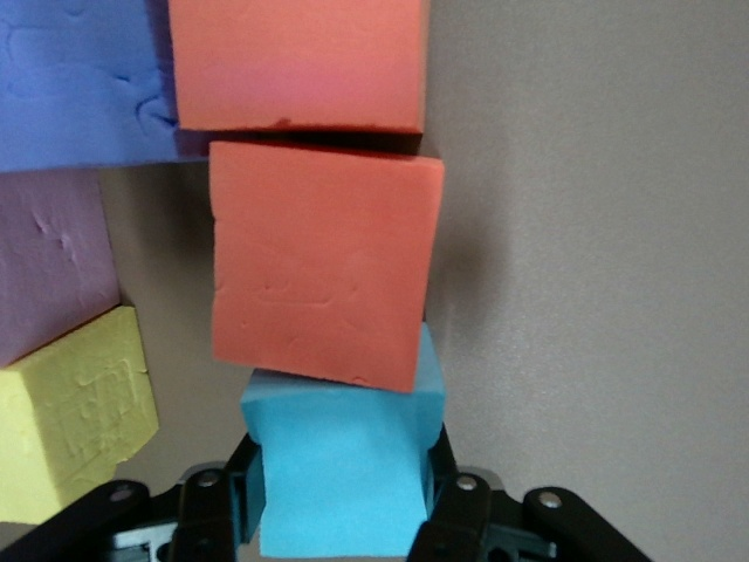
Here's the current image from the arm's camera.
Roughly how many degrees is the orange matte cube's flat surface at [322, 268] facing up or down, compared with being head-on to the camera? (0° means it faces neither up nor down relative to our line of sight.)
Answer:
15 degrees down
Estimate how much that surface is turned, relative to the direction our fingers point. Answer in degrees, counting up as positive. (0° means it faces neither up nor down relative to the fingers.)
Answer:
-12
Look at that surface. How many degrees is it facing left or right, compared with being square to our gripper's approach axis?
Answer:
6 degrees left
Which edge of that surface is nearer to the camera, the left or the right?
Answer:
right
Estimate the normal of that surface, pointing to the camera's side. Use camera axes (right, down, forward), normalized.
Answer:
x=-0.11, y=0.28, z=-0.95
